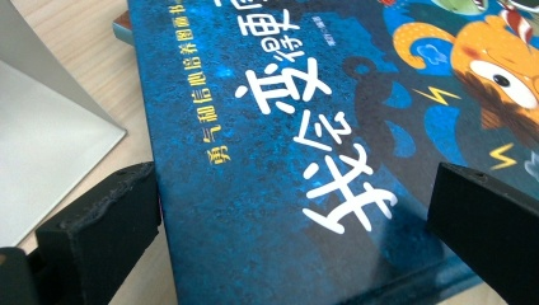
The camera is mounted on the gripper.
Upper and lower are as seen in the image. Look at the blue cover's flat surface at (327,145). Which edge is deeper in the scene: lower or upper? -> upper
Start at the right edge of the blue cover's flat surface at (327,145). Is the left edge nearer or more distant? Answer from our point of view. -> nearer
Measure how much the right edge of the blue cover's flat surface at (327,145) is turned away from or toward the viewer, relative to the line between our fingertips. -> 7 degrees away
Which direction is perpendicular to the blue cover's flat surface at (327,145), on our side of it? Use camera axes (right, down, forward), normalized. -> [0.12, -0.47, -0.87]
